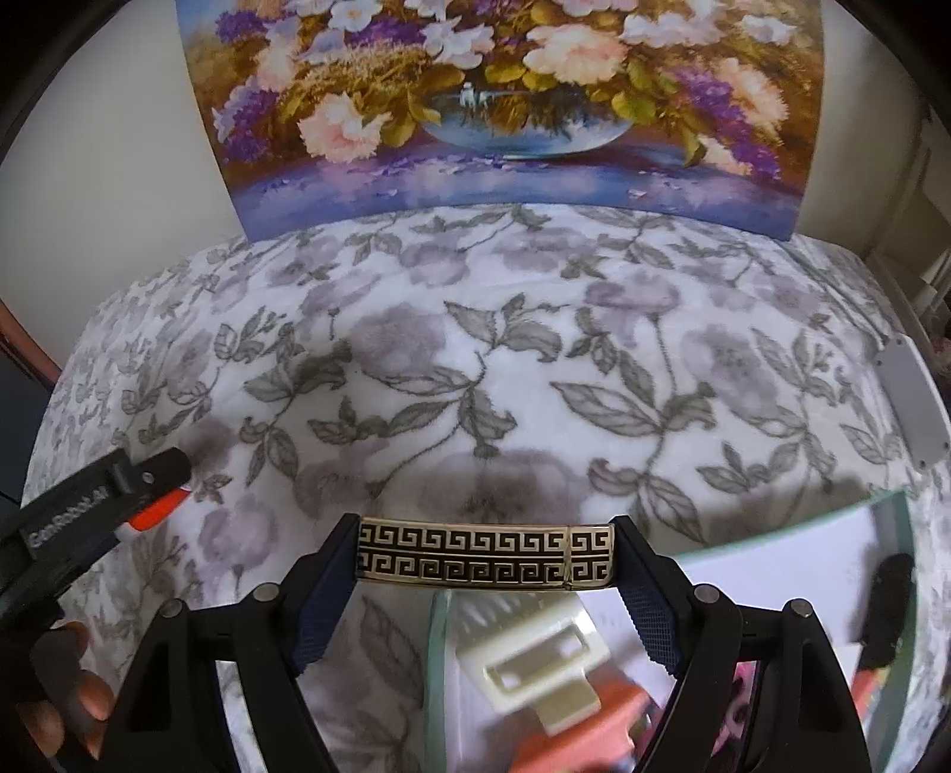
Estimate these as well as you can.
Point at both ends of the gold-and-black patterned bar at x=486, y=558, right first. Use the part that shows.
x=617, y=557 and x=356, y=547
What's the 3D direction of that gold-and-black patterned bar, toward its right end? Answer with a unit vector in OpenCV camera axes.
[1.00, 0.02, -0.07]
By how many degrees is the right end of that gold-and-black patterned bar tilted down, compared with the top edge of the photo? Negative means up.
2
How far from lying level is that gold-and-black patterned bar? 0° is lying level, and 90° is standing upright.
3 degrees
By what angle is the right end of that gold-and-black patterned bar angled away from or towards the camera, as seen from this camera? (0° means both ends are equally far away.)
towards by 2 degrees
